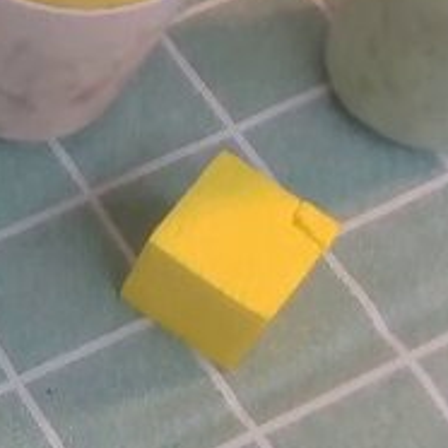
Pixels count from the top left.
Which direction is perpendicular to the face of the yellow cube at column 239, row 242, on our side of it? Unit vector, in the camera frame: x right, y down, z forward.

x=0.27, y=-0.44, z=-0.86

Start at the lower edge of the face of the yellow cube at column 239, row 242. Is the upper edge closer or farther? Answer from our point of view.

farther

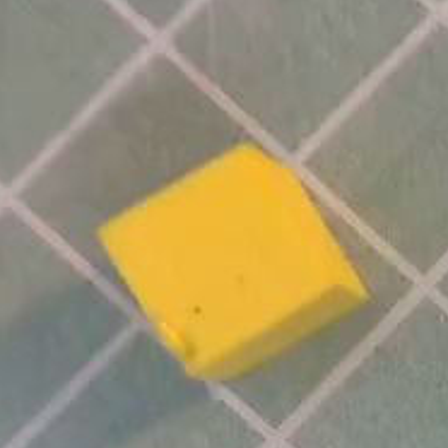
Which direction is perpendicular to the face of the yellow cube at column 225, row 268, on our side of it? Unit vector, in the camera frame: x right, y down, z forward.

x=-0.29, y=-0.14, z=-0.95

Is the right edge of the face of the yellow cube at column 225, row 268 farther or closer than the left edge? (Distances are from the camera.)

closer

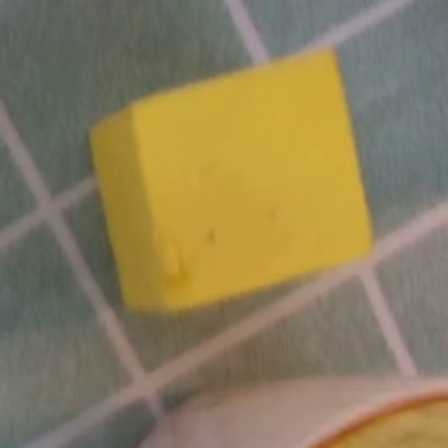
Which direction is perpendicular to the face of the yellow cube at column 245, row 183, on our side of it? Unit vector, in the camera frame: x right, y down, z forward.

x=0.28, y=-0.06, z=-0.96

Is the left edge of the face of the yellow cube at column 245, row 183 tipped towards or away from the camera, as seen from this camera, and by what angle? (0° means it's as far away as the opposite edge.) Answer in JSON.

{"direction": "towards", "degrees": 17}

